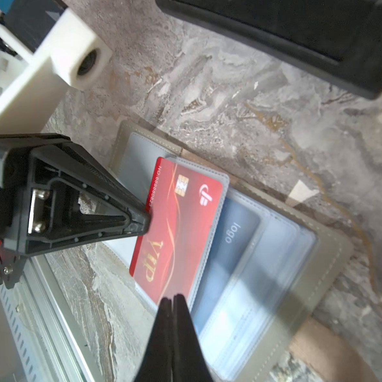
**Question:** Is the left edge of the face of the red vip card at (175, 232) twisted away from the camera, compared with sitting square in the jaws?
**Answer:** yes

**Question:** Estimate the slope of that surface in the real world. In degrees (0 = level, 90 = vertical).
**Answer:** 4 deg

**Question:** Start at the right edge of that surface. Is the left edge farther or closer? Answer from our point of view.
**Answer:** farther

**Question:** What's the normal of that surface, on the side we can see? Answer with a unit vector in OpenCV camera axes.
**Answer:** x=-0.55, y=0.00, z=-0.83

